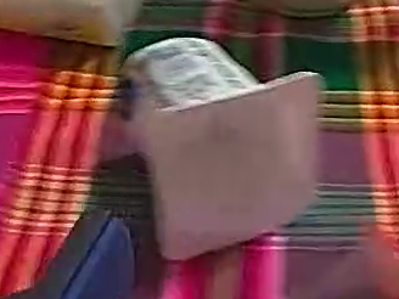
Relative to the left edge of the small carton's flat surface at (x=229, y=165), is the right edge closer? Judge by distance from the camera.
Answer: no
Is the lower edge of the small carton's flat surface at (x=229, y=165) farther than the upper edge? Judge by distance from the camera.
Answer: yes
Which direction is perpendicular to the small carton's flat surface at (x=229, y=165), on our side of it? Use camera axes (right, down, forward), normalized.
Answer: x=0.43, y=0.49, z=-0.76
